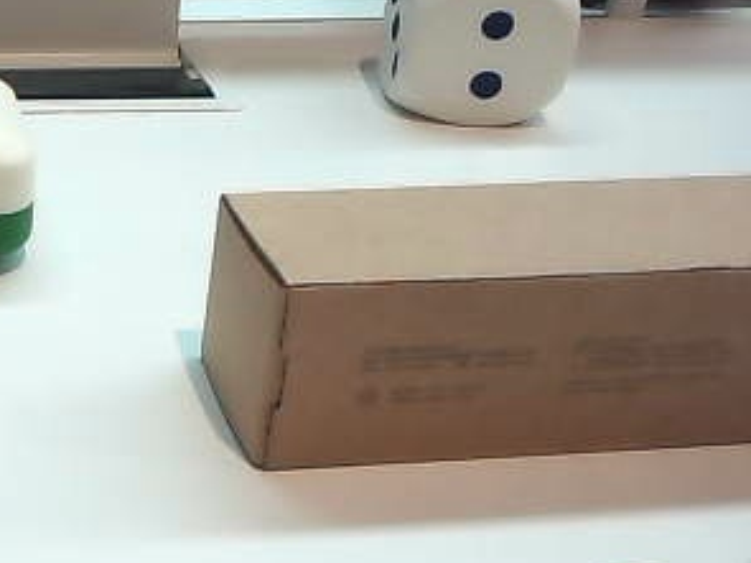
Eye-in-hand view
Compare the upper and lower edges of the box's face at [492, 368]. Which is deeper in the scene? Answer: the lower edge
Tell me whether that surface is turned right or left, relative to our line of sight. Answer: right
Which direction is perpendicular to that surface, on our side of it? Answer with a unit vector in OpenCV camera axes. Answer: (0.39, 0.45, -0.80)
